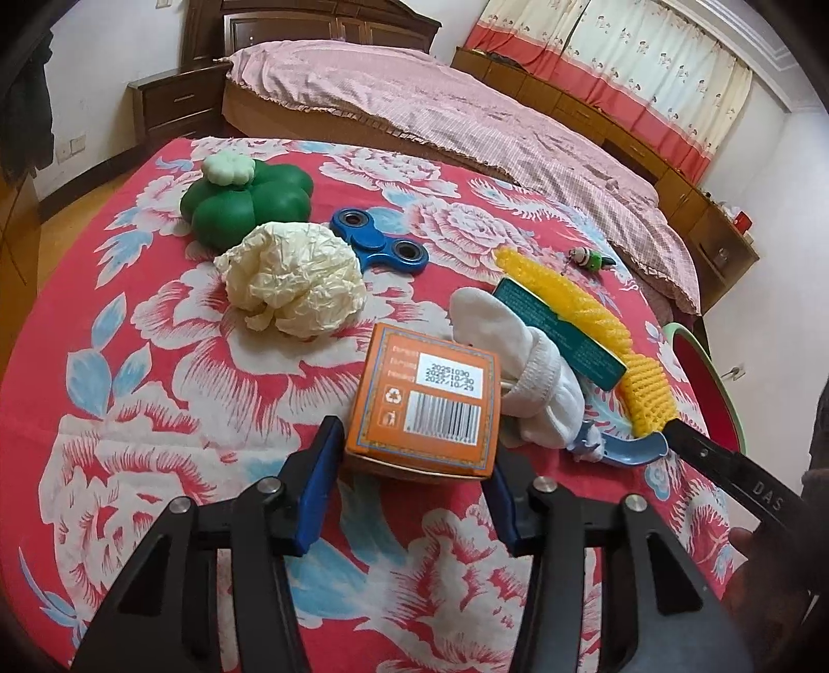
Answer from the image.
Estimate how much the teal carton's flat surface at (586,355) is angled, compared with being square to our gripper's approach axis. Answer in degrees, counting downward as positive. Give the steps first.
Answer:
Normal (right, down, forward): [-0.26, 0.32, -0.91]
Fingers: [-0.02, -0.25, 0.97]
Result: 5
